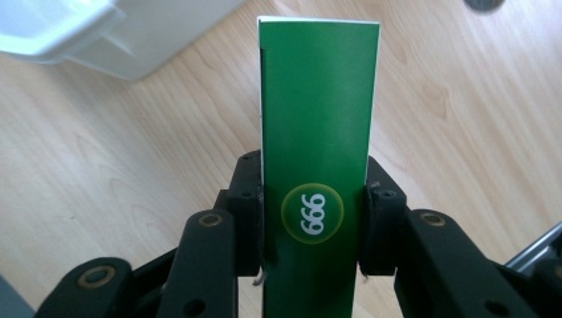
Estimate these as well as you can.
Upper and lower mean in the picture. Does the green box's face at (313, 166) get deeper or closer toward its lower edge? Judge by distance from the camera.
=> Deeper.
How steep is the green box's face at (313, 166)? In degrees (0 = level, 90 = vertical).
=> 8°.
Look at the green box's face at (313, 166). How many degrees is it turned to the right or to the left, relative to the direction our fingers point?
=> 1° to the right.
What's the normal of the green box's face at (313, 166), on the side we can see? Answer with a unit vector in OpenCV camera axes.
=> x=0.02, y=0.20, z=-0.98
